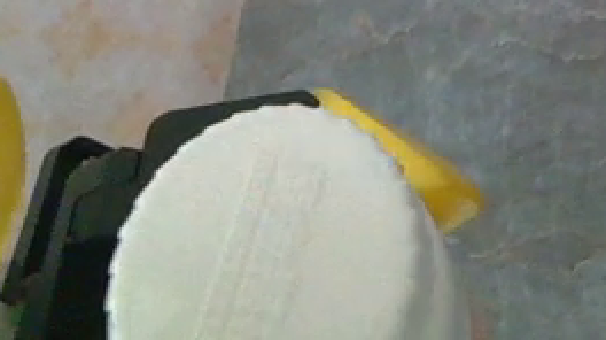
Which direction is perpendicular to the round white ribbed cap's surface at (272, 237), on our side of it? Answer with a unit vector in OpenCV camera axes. (-0.20, -0.30, -0.93)
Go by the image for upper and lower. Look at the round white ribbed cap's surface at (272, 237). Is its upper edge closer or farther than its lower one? farther
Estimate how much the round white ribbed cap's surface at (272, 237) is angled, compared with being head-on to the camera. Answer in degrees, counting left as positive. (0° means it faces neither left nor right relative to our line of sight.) 14
